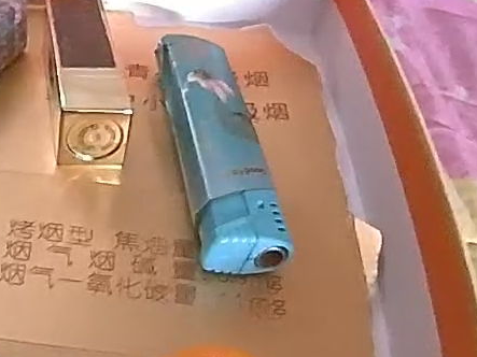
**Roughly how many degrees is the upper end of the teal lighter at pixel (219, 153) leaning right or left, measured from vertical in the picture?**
16 degrees left.

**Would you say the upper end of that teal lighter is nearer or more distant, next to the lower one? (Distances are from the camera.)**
More distant.

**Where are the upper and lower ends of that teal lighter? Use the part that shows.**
(180, 30) and (251, 277)

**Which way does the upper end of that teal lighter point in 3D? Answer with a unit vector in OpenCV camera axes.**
[-0.21, -0.71, 0.67]

